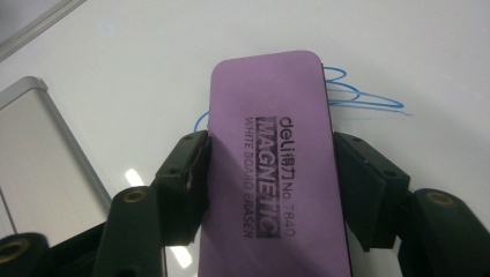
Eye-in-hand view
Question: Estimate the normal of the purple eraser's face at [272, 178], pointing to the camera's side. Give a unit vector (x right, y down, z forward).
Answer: [-0.15, -0.33, -0.93]

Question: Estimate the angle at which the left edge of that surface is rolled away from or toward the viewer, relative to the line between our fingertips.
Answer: 9° away.

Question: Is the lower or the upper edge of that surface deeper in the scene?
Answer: Upper.

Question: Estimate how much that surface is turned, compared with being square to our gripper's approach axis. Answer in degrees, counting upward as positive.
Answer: 37

